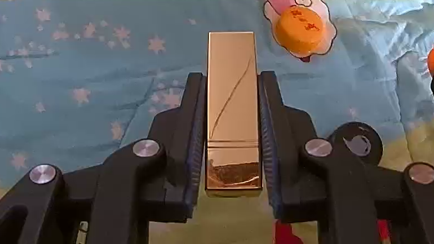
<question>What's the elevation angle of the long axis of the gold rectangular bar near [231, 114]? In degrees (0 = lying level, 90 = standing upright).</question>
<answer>3°</answer>
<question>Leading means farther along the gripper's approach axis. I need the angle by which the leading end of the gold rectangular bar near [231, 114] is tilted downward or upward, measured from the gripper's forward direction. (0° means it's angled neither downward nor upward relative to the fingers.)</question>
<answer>Up by 33°</answer>
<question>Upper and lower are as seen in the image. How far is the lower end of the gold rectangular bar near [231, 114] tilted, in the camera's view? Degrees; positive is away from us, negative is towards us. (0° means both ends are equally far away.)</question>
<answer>-23</answer>
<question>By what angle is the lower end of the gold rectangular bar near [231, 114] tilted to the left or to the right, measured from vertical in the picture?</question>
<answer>0°</answer>
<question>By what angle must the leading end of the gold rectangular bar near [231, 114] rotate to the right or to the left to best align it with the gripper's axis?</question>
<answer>0°</answer>
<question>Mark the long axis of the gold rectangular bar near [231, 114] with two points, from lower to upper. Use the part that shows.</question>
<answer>[231, 196] and [231, 31]</answer>
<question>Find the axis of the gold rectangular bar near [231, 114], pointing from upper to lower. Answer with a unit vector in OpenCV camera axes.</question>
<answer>[-0.02, 0.94, -0.34]</answer>
